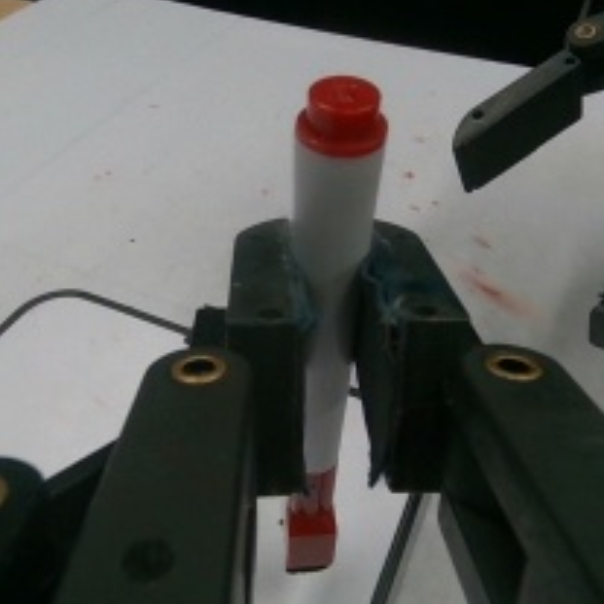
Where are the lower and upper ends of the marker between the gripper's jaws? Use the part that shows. x=313, y=572 and x=343, y=76
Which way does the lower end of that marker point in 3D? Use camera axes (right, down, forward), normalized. [-0.03, 0.85, 0.52]
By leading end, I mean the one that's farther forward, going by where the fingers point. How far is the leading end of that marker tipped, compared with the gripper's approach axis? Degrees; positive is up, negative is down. -75
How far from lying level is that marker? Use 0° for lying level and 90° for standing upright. 77°
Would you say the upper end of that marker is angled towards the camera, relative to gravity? No
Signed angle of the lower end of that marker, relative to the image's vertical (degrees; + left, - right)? 4
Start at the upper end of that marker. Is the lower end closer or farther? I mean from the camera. Farther
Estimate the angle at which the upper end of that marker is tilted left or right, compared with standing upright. Left by 1°
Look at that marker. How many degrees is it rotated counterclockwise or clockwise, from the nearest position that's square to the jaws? Clockwise by 1°
